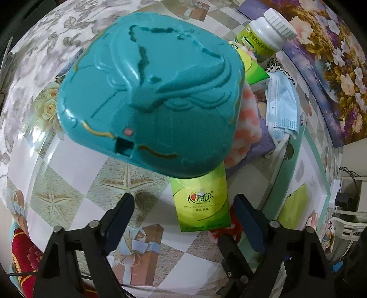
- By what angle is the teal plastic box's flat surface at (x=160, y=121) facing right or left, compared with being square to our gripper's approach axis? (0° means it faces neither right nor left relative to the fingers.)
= 15° right.
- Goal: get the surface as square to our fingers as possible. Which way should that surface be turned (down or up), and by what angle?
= Turn it 12° down.
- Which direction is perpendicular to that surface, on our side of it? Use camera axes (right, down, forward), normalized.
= (0.27, 0.00, -0.96)
